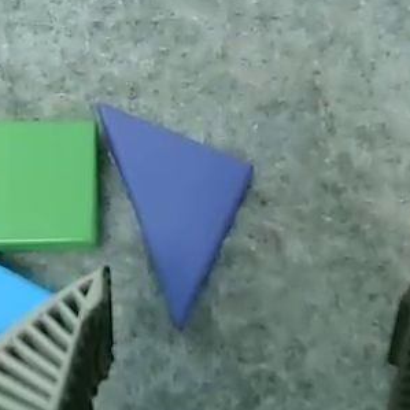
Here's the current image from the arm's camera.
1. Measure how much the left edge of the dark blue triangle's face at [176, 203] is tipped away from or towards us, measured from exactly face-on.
0°
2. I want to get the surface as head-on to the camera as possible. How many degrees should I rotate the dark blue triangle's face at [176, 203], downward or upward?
Turn it down by 21°
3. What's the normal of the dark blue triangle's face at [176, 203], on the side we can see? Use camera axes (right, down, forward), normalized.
(0.05, -0.35, -0.94)
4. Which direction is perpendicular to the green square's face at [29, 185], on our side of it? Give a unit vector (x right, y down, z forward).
(0.08, -0.36, -0.93)
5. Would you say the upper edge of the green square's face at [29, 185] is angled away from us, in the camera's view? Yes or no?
Yes
